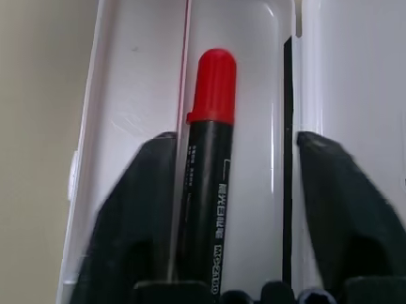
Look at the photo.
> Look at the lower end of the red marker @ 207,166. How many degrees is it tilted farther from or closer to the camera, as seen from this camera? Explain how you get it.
Ends: lower 194,291; upper 219,48
Axis, upper to lower (right, down, forward): (-0.10, 0.97, -0.21)
Result: 11° closer to the camera
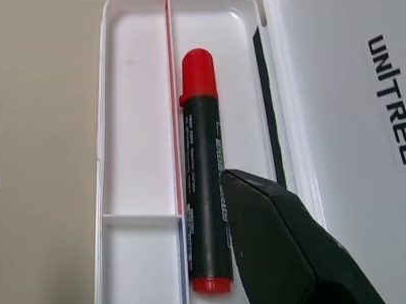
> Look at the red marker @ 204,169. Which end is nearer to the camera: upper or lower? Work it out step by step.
Ends: upper 198,48; lower 210,293
Axis, lower to upper (right, down, forward): (-0.05, -0.90, 0.44)
Result: the lower end
